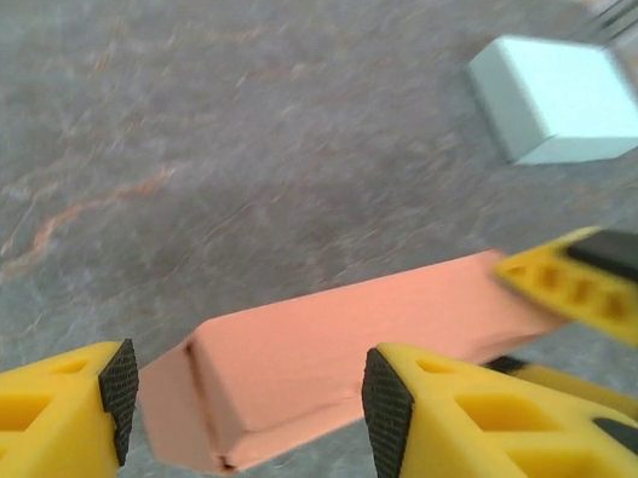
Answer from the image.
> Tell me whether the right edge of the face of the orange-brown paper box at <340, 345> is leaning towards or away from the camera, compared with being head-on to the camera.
Away
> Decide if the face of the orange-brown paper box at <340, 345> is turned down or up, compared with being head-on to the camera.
Up
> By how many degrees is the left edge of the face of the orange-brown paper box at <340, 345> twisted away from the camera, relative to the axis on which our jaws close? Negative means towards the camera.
-15
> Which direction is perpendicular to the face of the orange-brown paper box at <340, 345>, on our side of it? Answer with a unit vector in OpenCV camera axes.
(0.32, -0.71, -0.63)
